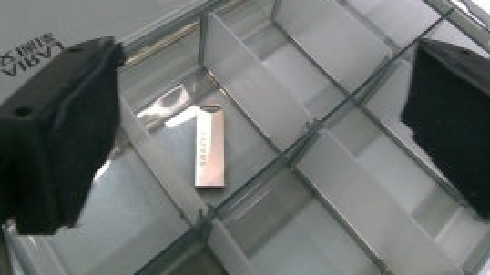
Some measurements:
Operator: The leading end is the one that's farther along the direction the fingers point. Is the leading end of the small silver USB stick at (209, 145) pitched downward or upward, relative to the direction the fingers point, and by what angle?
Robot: upward by 39 deg
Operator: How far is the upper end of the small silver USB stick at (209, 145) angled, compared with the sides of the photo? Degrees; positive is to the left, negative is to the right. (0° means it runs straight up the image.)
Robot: -1
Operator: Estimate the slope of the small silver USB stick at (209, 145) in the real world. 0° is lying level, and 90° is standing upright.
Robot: 1 deg
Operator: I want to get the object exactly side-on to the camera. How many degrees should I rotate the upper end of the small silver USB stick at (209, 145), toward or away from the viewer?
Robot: turn it toward the viewer by 22 deg
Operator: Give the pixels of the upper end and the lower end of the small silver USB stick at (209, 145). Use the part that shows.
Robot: (210, 104) and (209, 188)
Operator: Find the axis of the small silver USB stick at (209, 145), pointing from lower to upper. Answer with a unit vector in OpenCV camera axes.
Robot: (-0.03, -0.92, 0.38)
